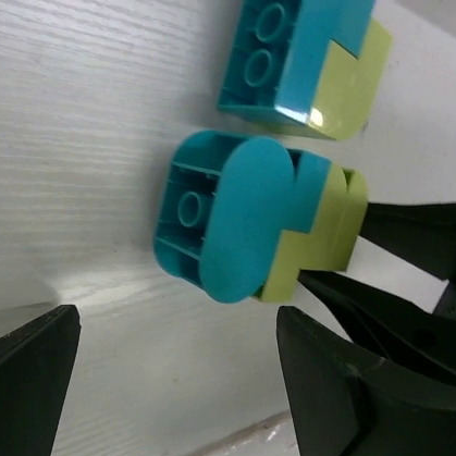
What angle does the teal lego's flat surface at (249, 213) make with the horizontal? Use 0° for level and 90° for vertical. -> 1°
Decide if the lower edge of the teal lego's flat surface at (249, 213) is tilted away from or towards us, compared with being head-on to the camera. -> away from us
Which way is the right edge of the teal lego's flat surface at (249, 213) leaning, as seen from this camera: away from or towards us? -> away from us
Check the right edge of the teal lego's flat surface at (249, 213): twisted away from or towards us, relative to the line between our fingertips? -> away from us
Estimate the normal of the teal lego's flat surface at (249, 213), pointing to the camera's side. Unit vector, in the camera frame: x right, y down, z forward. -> x=0.64, y=0.24, z=-0.73
